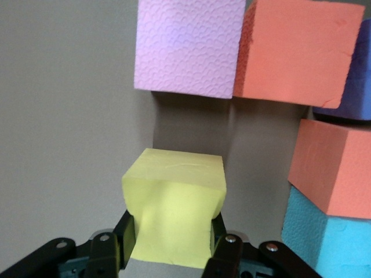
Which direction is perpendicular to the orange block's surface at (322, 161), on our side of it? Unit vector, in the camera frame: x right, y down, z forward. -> x=-1.00, y=-0.10, z=-0.02
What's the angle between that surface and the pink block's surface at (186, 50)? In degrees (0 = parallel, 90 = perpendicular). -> 89 degrees
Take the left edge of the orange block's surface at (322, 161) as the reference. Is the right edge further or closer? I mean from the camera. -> closer
